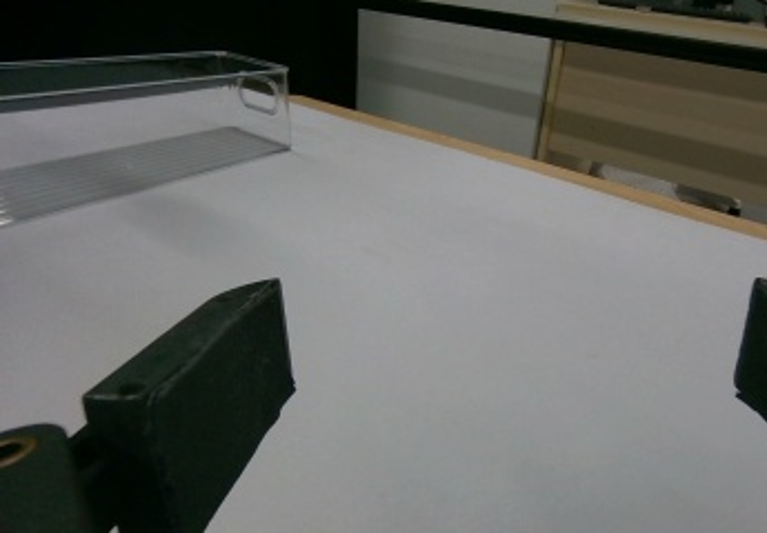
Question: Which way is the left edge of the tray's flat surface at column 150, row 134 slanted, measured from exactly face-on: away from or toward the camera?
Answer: Toward the camera.

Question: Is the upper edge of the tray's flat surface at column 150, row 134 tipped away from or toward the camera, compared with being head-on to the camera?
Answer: Toward the camera.

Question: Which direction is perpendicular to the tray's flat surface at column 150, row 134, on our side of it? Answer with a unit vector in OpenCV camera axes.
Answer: [0.74, 0.41, -0.53]

